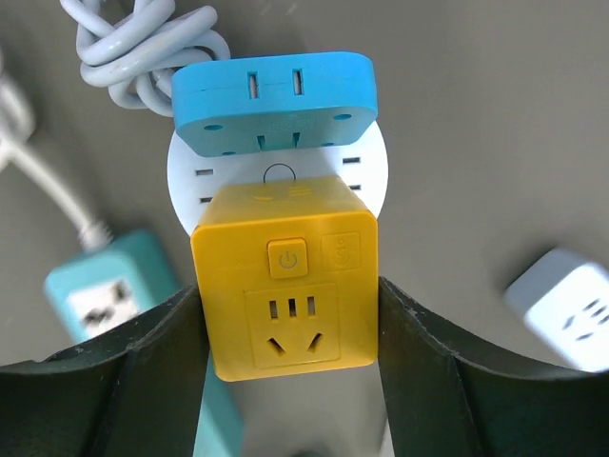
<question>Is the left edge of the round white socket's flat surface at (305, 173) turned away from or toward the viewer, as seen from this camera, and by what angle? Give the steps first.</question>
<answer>Normal (right, down, forward): (0.03, 0.24, -0.97)
Result: 2 deg toward.</answer>
